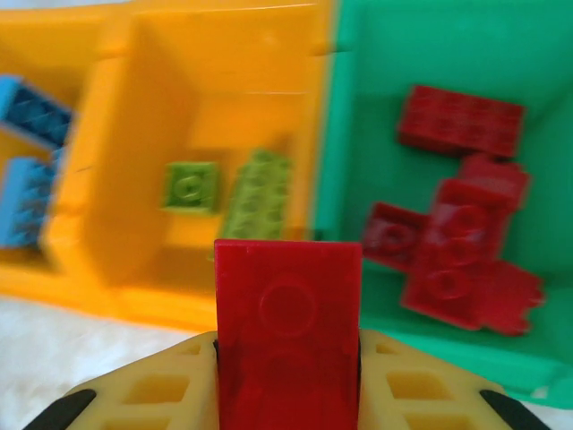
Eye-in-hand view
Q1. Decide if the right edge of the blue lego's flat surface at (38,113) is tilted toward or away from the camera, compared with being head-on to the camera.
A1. Away.

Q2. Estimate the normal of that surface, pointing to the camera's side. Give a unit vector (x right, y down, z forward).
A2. (0.91, 0.23, -0.35)

